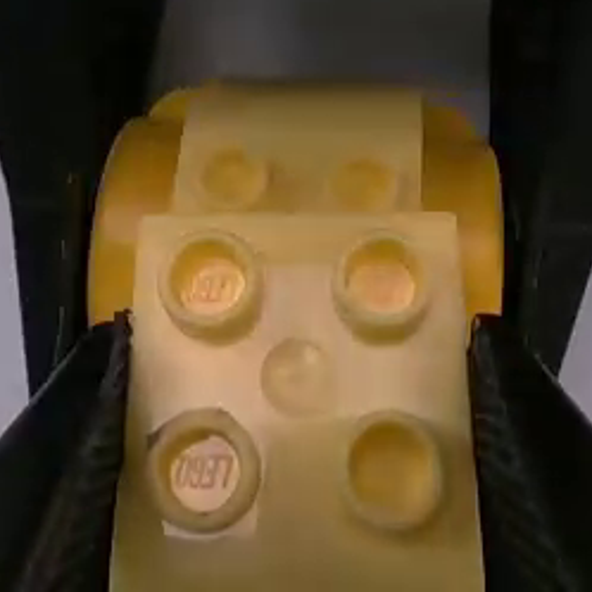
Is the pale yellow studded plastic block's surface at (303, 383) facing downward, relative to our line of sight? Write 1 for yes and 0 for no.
0
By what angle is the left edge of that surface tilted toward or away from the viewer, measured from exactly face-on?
Away by 1 degree
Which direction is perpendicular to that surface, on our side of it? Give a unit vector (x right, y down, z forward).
[-0.03, -0.29, -0.96]
